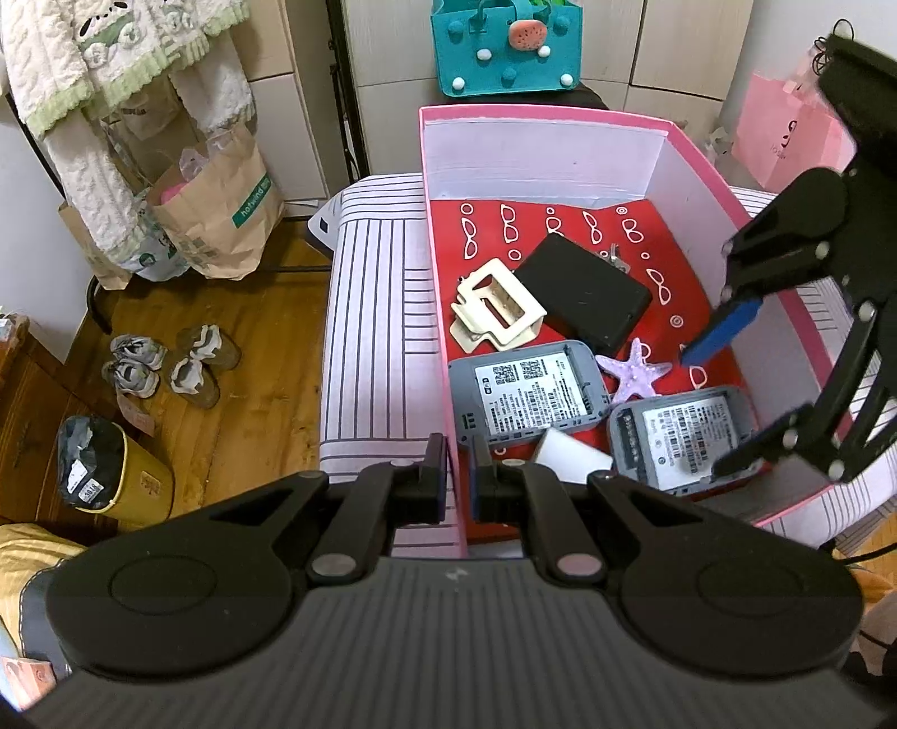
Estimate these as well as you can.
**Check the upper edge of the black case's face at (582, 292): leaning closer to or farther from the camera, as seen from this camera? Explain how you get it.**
Normal (right, down, forward): (-0.12, -0.45, -0.89)
Result: Farther from the camera.

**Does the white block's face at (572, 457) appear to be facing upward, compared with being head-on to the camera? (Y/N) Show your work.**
Normal (right, down, forward): (0.04, -0.59, -0.81)
Result: Y

